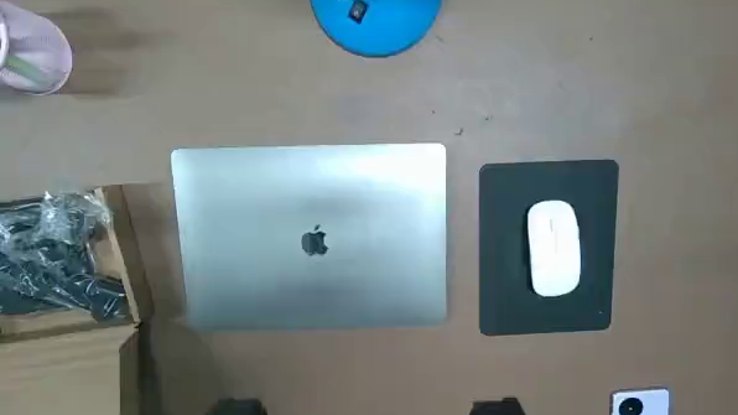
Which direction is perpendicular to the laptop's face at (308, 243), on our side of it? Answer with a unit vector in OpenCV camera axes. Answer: [-0.03, 0.10, -0.99]
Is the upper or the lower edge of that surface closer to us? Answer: the upper edge
